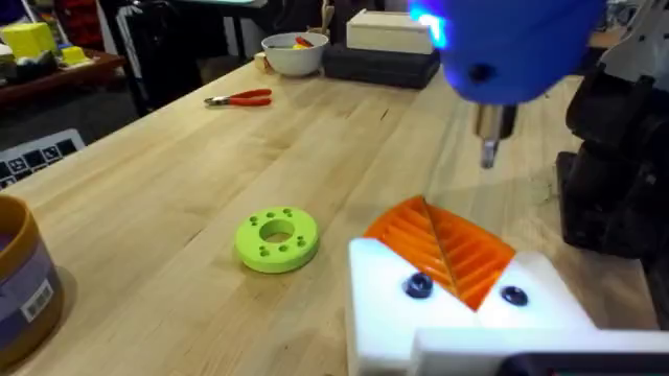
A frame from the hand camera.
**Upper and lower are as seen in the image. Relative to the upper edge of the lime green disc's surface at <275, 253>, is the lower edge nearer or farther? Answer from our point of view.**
Nearer

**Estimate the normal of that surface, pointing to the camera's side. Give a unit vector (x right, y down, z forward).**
[-0.03, -0.81, -0.59]

